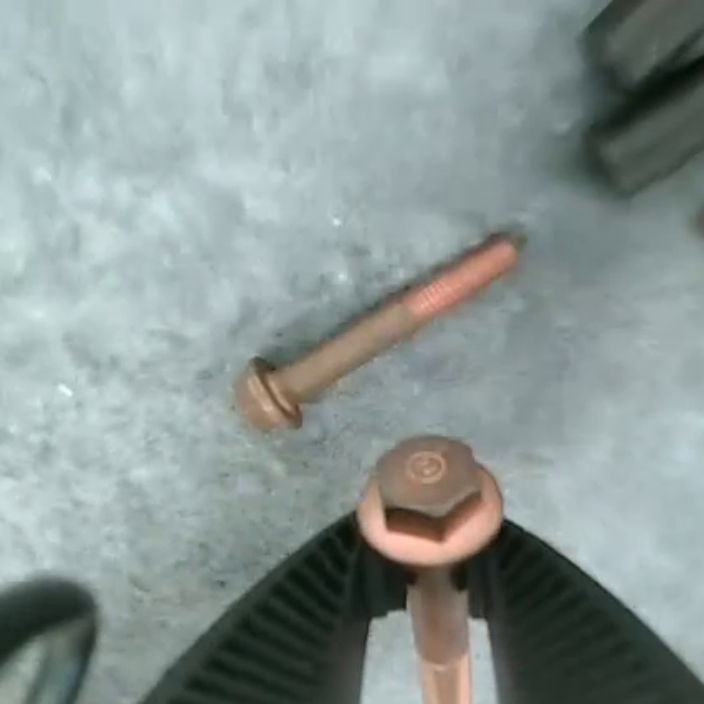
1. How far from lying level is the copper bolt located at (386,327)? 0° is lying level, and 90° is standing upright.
6 deg.
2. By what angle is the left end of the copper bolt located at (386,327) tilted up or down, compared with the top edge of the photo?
Down by 32 deg.
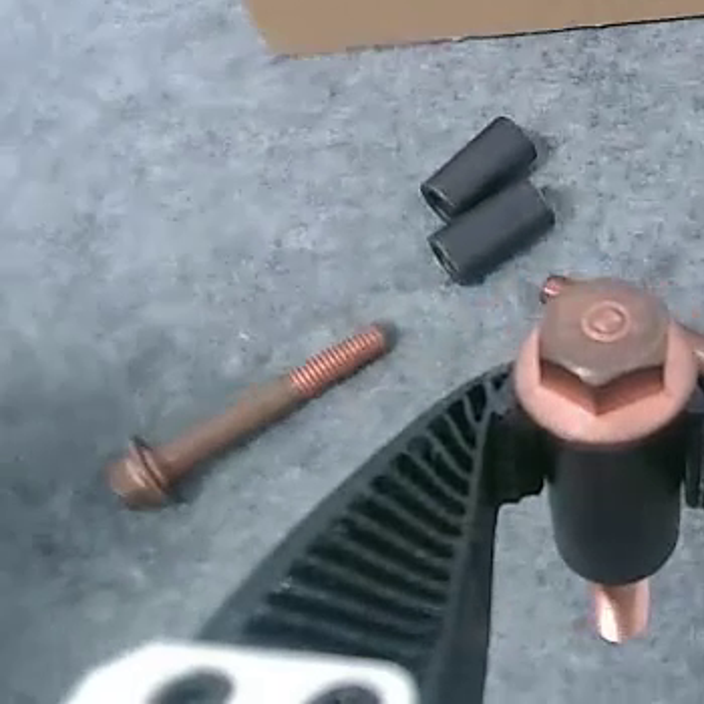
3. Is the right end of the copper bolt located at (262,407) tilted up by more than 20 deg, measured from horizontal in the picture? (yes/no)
Yes.
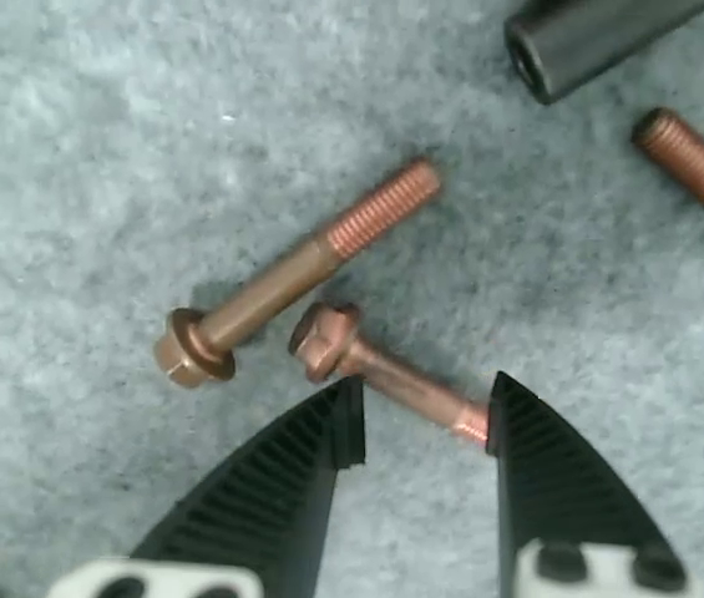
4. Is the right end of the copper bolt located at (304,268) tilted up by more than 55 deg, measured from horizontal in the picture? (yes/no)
No.
